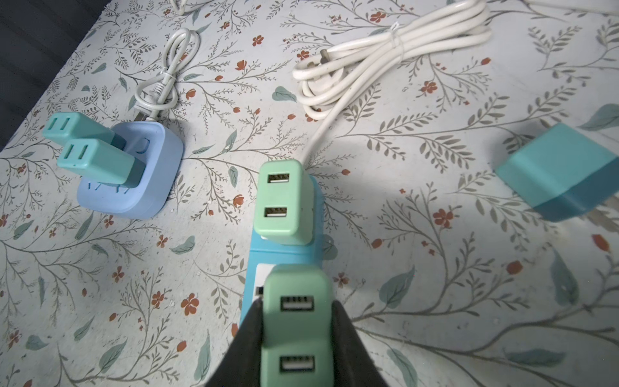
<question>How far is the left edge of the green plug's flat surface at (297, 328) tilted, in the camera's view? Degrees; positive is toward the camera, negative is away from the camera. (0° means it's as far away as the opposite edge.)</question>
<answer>2</answer>
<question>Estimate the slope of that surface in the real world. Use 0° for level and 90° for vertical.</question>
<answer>18 deg.</answer>
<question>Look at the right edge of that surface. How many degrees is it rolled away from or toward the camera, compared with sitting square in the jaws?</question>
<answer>Away by 1 deg.</answer>
